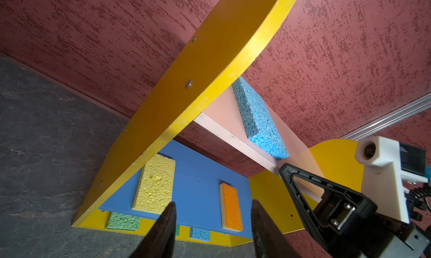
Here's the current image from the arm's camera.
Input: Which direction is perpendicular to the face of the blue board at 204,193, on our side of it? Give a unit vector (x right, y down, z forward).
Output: (0.70, -0.52, -0.49)
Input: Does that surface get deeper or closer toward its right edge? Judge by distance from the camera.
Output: Deeper.
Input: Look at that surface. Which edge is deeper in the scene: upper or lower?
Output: Upper.
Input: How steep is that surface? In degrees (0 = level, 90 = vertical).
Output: 0 degrees.
